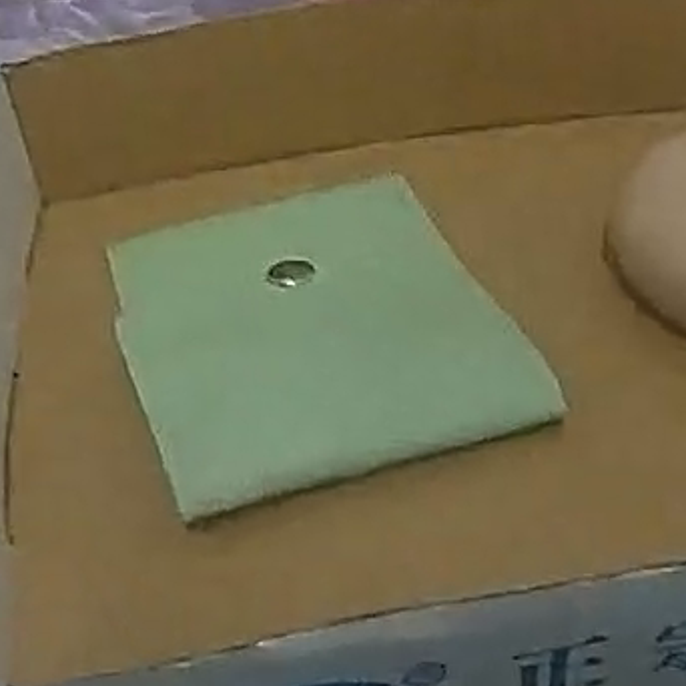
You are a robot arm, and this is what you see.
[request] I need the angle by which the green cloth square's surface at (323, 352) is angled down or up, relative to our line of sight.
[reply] 54° up
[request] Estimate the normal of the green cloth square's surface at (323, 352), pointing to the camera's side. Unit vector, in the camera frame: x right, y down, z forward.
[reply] (-0.07, -0.81, -0.58)
